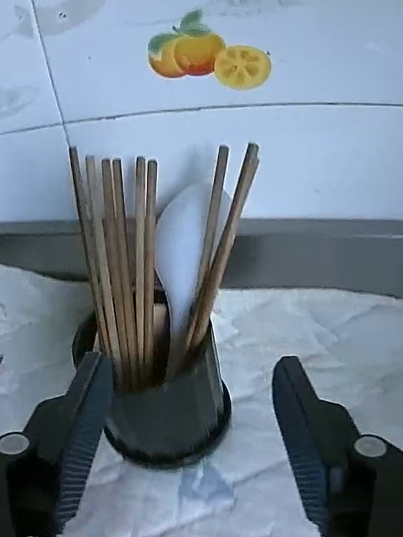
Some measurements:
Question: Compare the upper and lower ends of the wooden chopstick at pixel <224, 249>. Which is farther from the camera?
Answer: the lower end

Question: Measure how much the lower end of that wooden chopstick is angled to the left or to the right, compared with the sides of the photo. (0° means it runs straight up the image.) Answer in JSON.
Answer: {"direction": "left", "degrees": 17}

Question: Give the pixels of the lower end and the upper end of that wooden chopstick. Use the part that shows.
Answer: <190, 355> and <256, 143>

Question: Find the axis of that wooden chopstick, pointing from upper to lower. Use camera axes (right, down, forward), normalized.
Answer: (-0.29, 0.94, 0.19)

